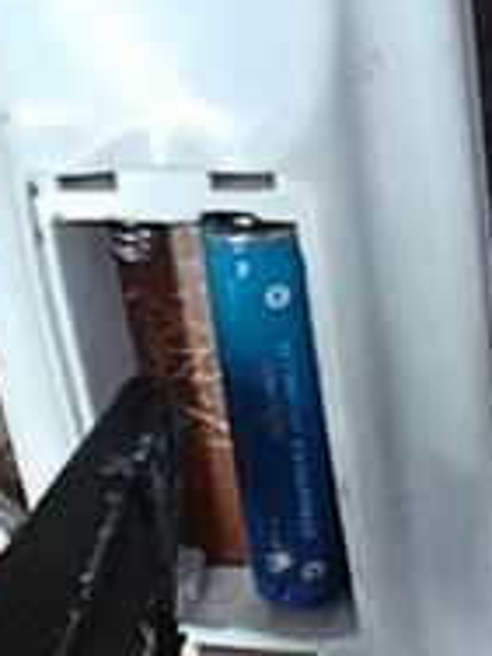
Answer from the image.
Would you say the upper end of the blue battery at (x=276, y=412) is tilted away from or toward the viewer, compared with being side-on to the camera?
Toward.
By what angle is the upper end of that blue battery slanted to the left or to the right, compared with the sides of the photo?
9° left.
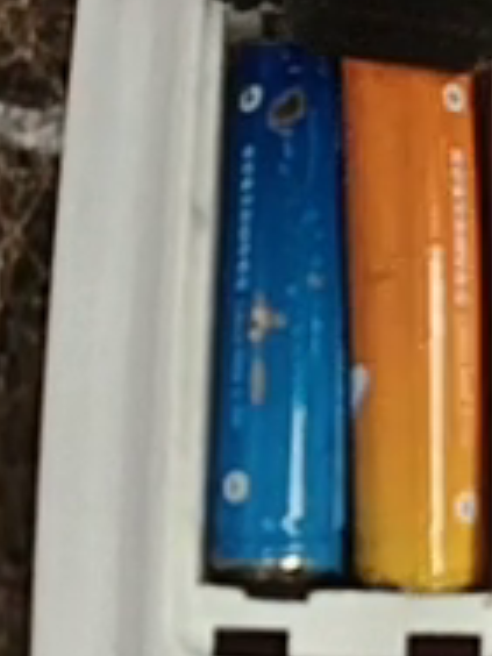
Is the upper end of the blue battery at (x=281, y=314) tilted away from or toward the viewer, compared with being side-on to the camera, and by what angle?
15° away.
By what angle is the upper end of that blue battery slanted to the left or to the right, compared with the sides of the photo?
0°.
